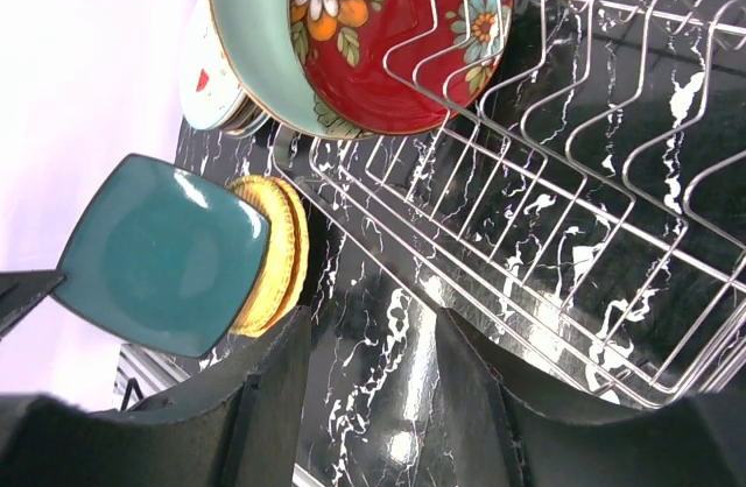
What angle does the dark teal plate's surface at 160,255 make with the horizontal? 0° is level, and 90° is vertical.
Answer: 58 degrees
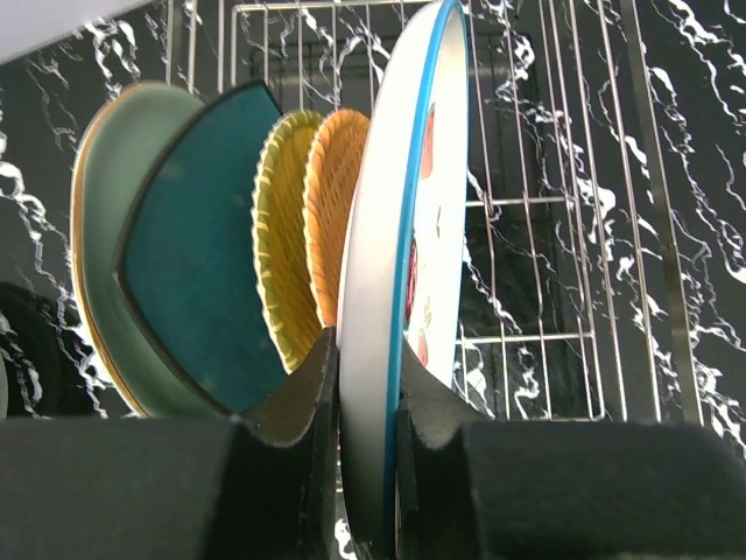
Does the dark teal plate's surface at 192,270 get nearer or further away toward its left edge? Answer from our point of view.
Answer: nearer
